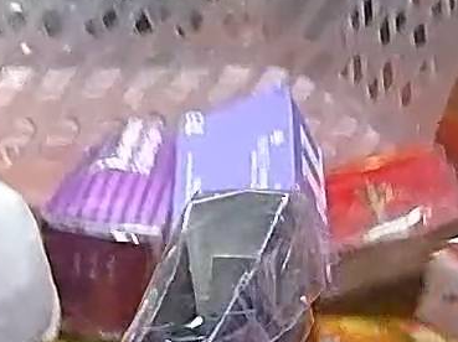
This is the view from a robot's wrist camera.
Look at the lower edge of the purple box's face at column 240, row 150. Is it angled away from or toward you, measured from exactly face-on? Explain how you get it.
Normal (right, down, forward): [-0.32, -0.67, -0.67]
Result: toward
